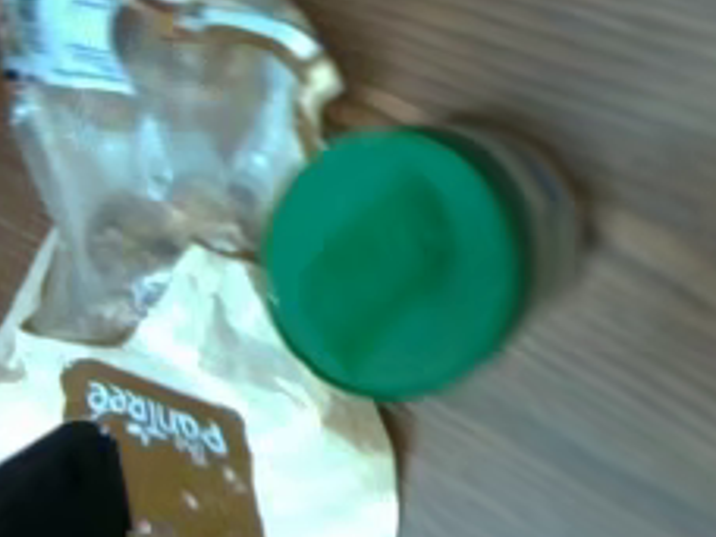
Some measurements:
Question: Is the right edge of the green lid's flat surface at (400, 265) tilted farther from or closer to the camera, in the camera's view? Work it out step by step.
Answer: Normal (right, down, forward): [-0.39, 0.12, -0.91]
Result: Closer

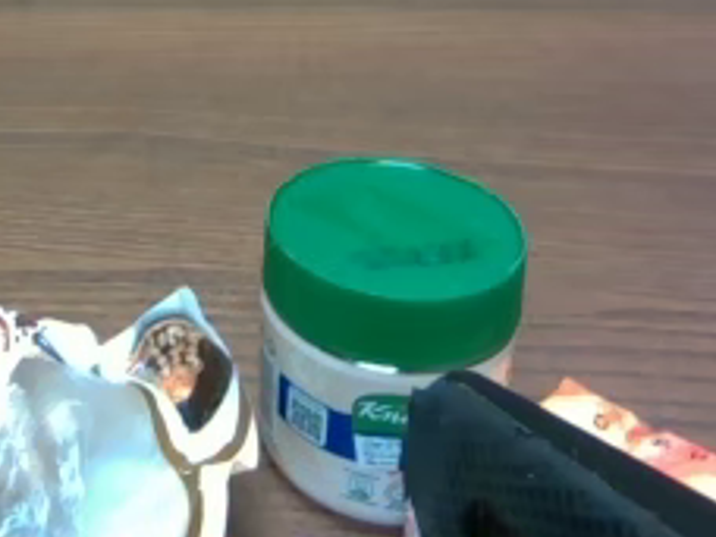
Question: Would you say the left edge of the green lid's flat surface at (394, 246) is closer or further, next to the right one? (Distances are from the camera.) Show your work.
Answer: Normal (right, down, forward): [0.07, -0.78, -0.62]
Result: Closer

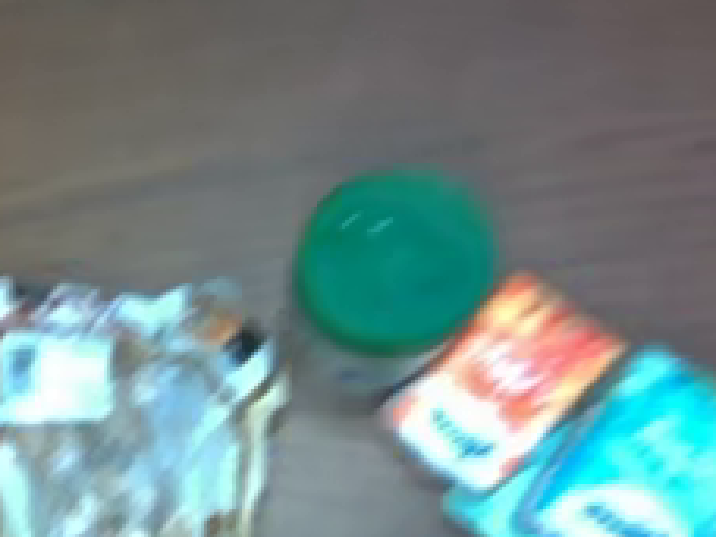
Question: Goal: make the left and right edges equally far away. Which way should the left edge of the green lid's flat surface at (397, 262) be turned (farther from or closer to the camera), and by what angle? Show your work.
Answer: Normal (right, down, forward): [0.09, -0.32, -0.94]
Result: Turn it 8° farther from the camera

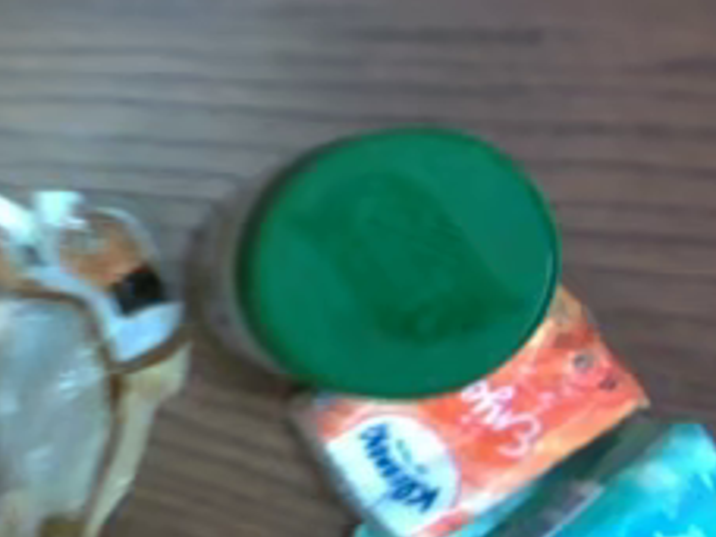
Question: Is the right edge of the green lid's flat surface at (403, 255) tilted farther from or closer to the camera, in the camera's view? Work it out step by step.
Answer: Normal (right, down, forward): [0.27, 0.02, -0.96]
Result: Farther

